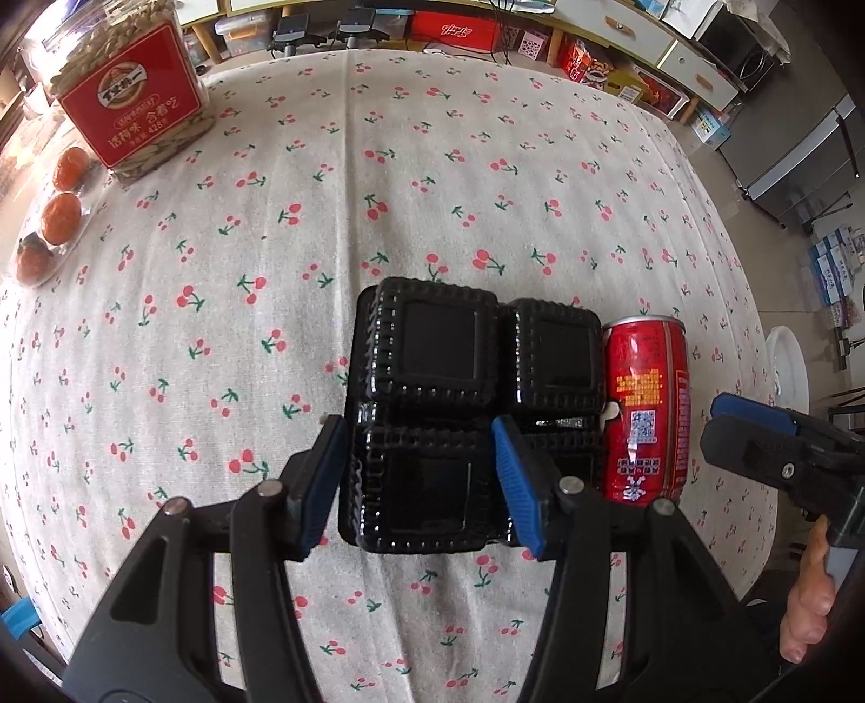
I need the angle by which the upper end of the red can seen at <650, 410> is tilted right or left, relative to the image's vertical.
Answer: Right by 2°
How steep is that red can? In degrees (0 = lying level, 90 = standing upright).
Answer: 1°
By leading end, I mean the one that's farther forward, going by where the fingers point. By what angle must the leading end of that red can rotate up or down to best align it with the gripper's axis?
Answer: Turn it down by 60°
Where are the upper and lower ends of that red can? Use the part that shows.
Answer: <647, 315> and <641, 504>
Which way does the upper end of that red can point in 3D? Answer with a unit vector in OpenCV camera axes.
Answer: x=0.11, y=-0.97, z=0.23
